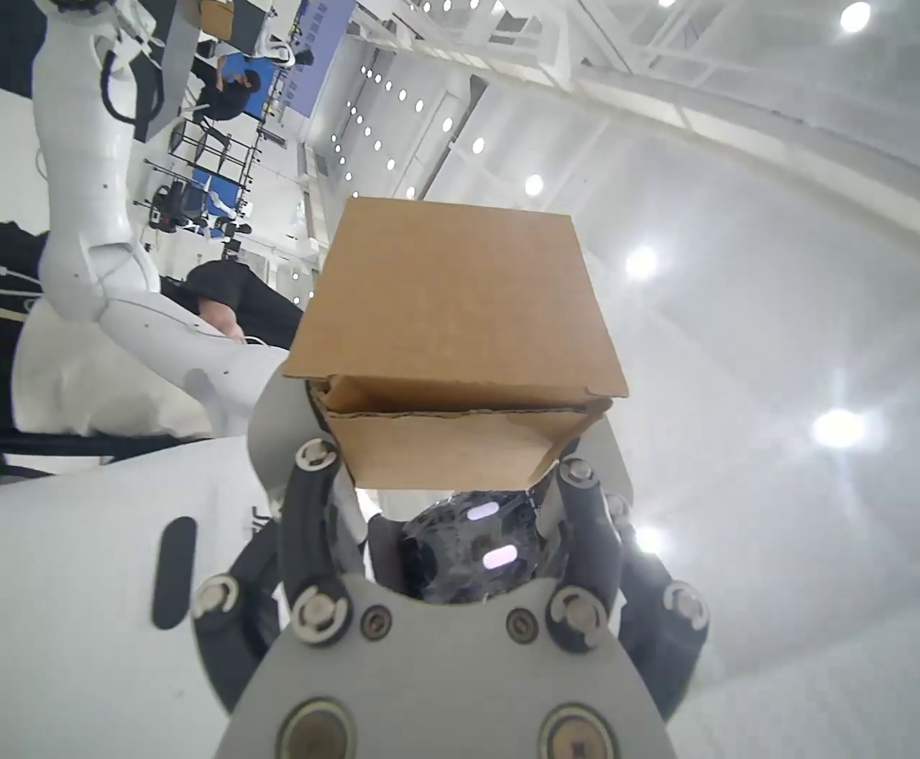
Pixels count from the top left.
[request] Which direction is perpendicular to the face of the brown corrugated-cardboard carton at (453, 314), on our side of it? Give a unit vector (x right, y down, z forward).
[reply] x=0.10, y=-0.55, z=-0.83
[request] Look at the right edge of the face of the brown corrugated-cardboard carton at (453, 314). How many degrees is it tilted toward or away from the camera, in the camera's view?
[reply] 7° away
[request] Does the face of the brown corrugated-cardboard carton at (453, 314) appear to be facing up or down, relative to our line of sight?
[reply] up
